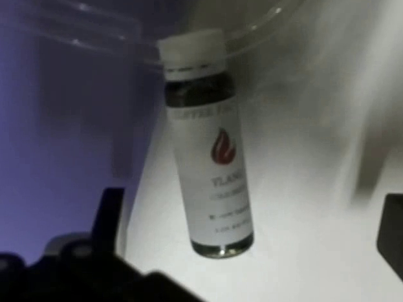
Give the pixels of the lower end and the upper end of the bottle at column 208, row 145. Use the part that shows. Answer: column 224, row 257 and column 191, row 32
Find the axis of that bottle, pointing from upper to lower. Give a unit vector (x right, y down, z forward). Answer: [0.15, 0.96, 0.24]
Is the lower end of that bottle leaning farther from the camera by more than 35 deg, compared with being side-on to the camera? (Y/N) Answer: N
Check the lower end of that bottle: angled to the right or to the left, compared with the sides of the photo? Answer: right
